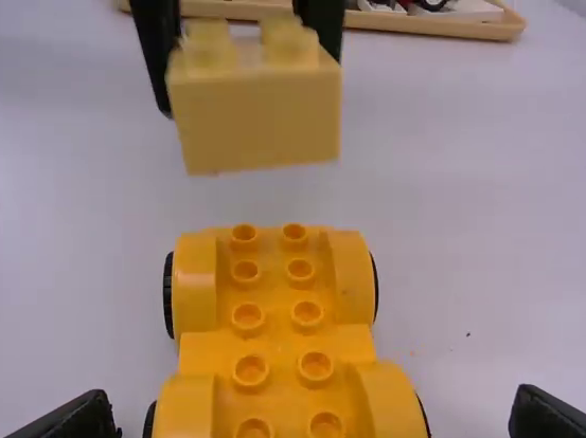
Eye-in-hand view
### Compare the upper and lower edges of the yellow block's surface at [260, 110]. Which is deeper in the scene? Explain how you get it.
Normal (right, down, forward): x=0.19, y=0.54, z=-0.82
Result: Lower.

